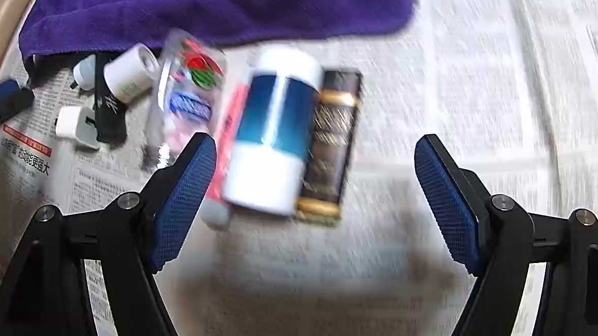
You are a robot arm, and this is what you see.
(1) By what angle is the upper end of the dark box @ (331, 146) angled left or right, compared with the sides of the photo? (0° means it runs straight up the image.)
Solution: 10 degrees right.
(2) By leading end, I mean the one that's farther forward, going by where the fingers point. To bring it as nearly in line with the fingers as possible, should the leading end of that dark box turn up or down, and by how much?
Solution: Turn it 49 degrees down.
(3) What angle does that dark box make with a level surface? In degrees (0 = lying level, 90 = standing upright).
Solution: 1 degree.
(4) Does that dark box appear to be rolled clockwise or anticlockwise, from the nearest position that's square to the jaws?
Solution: Clockwise.
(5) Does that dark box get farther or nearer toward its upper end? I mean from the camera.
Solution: Farther.
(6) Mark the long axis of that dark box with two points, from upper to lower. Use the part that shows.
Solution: (344, 67) and (316, 223)
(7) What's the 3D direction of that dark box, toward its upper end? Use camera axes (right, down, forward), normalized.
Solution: [0.20, -0.98, 0.09]
